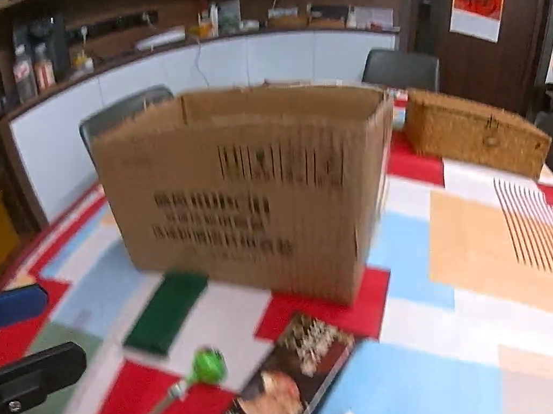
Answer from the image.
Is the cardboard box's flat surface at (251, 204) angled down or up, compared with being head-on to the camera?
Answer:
Down
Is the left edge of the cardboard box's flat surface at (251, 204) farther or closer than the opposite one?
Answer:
Farther
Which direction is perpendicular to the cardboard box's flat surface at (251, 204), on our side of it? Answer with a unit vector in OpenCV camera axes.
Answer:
x=-0.37, y=0.51, z=-0.78
